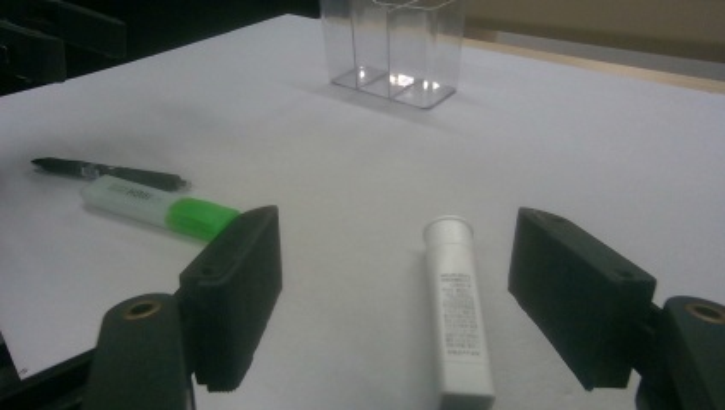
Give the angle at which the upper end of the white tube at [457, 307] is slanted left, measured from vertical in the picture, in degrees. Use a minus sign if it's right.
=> 8
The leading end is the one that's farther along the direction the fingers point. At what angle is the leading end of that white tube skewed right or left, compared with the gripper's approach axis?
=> Right by 4°.
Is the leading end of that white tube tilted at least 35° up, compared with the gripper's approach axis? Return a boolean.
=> False
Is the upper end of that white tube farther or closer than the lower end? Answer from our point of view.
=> Farther.
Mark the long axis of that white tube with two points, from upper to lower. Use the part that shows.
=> [443, 218] and [472, 409]
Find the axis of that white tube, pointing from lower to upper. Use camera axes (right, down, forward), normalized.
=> [0.06, -0.67, 0.74]
